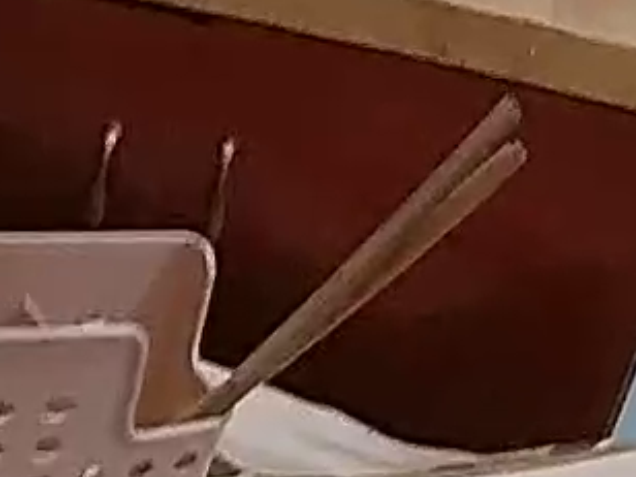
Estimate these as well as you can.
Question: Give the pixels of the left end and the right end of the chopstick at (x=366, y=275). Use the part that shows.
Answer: (x=193, y=426) and (x=529, y=116)

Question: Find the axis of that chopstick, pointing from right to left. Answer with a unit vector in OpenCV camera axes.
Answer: (-0.72, 0.65, 0.22)

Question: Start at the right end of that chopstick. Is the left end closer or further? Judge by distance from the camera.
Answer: further

